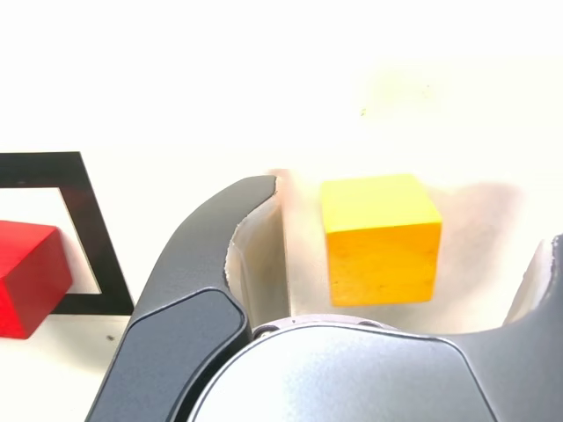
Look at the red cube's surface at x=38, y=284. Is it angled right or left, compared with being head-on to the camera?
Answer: right
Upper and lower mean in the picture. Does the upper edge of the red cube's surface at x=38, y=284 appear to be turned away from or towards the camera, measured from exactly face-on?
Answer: towards
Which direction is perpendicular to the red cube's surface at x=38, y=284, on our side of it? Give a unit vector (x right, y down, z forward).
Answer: (1.00, 0.09, -0.02)
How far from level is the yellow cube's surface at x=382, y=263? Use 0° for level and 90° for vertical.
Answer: 2 degrees
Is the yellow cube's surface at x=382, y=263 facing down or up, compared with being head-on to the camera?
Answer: down
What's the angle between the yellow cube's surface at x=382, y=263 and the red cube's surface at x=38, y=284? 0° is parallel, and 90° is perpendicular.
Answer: 88 degrees
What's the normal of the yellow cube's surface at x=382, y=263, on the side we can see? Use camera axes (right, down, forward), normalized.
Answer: (-0.03, 0.48, -0.87)
